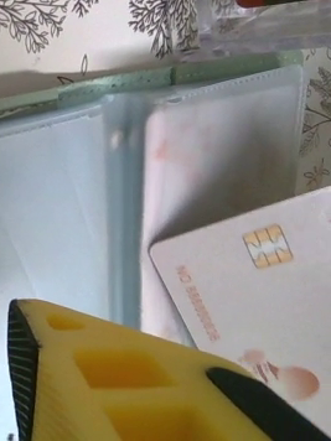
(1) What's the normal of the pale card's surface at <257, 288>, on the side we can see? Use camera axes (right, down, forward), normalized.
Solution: x=0.20, y=0.44, z=-0.88
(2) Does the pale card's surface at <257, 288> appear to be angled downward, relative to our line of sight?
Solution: Yep
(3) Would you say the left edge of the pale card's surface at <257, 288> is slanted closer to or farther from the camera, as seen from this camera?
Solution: Closer
